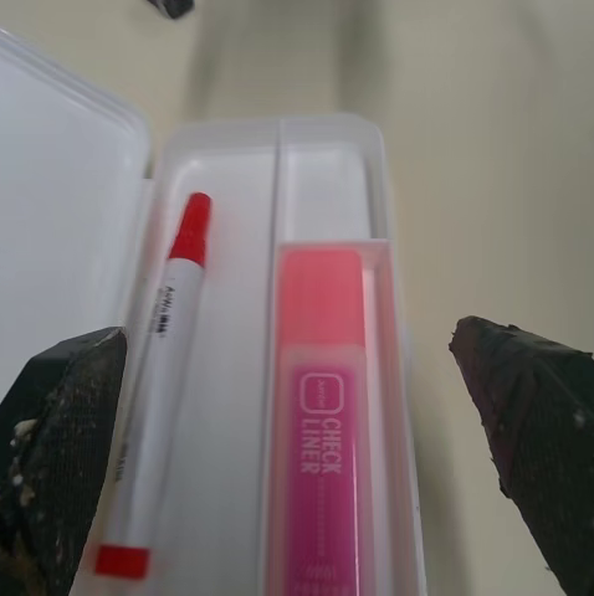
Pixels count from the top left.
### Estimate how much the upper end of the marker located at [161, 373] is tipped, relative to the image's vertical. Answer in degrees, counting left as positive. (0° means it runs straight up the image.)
-12

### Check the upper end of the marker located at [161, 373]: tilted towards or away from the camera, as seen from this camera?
Away

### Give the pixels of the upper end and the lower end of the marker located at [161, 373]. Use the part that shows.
[199, 193] and [120, 577]

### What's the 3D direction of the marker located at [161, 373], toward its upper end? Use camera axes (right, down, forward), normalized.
(0.07, -0.88, 0.48)

